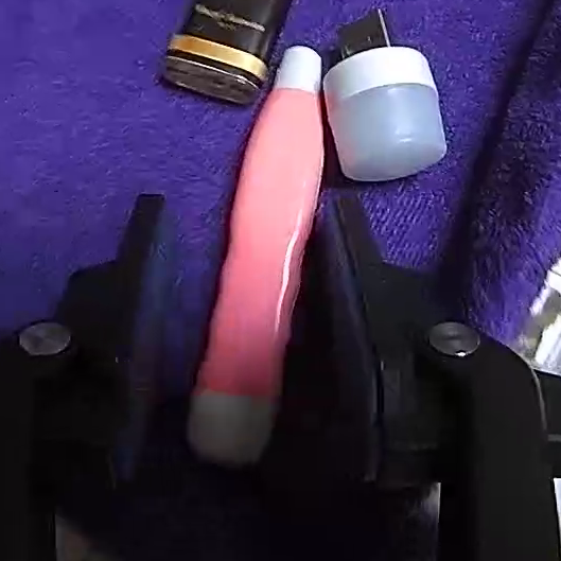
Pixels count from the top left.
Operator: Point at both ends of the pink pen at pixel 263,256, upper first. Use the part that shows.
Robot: 304,46 and 219,464
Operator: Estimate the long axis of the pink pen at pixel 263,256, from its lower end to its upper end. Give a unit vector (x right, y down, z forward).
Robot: [0.18, -0.97, 0.15]
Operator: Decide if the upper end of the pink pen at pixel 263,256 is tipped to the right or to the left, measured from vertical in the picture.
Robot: right
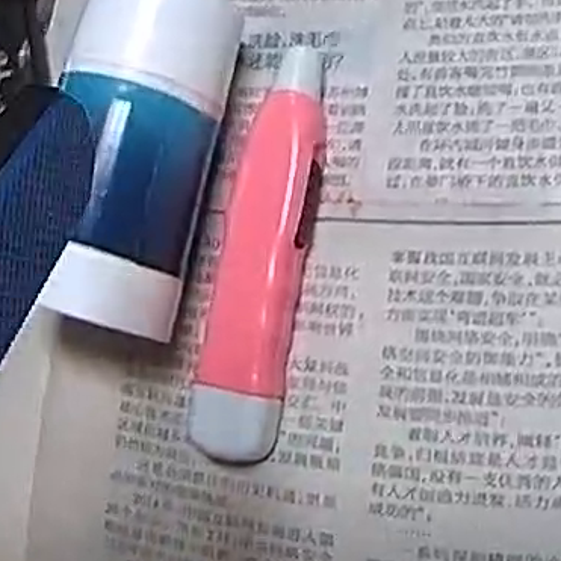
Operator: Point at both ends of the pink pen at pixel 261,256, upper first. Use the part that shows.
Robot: 302,46 and 227,464
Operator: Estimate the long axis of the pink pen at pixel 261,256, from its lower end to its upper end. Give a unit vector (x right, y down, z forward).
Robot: [0.18, -0.98, 0.07]
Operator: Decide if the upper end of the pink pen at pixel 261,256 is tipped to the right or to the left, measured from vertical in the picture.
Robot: right
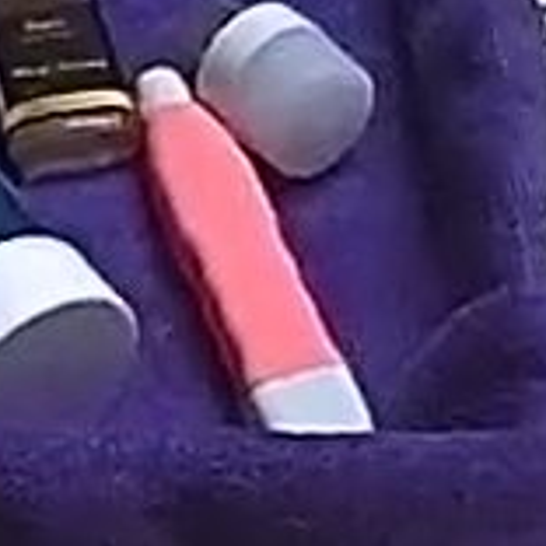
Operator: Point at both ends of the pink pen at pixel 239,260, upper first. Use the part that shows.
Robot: 155,70 and 322,451
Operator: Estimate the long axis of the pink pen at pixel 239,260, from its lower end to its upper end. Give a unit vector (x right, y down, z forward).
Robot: [-0.31, -0.69, 0.65]
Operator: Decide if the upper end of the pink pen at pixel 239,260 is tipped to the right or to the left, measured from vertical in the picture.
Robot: left
